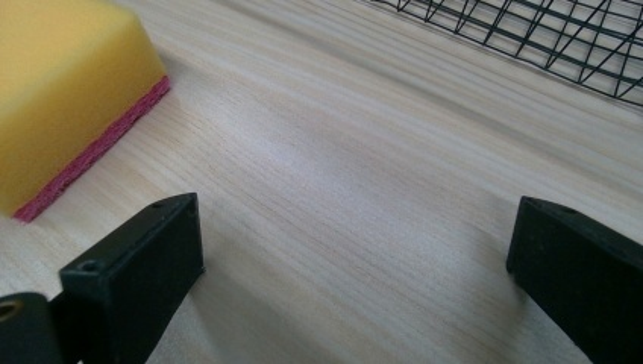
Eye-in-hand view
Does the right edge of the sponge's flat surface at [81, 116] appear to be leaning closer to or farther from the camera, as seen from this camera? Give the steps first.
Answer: Normal (right, down, forward): x=0.85, y=0.45, z=-0.26
Result: Farther
